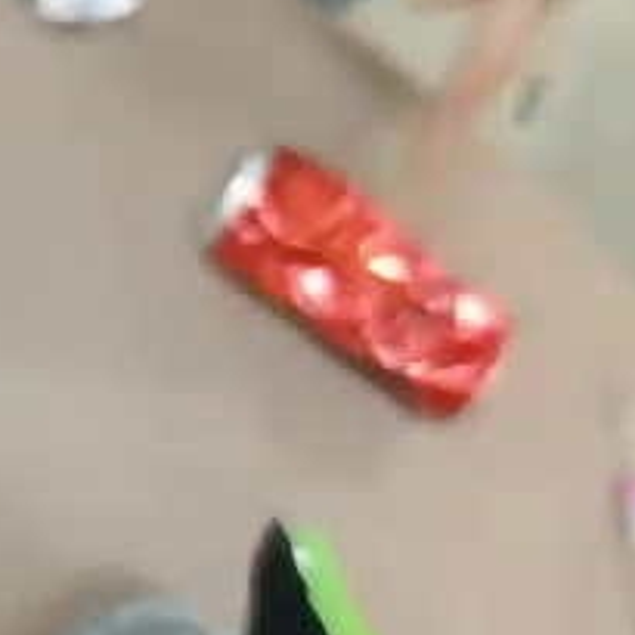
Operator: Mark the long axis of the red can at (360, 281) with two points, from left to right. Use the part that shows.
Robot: (232, 178) and (485, 387)
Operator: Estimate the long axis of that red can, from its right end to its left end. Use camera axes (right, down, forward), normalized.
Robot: (-0.78, -0.62, -0.13)
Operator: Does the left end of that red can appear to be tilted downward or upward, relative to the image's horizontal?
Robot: Upward.
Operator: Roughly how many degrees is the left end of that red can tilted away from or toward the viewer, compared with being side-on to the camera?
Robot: 8 deg toward the viewer.
